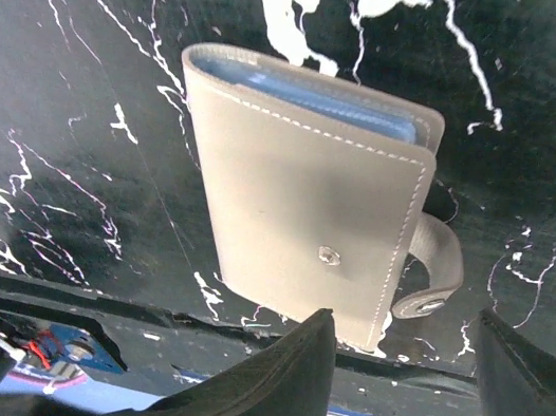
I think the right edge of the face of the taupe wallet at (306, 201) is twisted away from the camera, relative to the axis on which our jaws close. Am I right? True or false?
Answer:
false
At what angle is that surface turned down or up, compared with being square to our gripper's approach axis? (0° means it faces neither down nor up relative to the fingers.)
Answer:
5° up
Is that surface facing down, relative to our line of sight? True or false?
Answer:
true
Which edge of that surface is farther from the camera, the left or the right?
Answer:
the left edge
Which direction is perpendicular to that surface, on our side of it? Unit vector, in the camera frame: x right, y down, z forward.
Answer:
[-0.49, 0.60, -0.63]
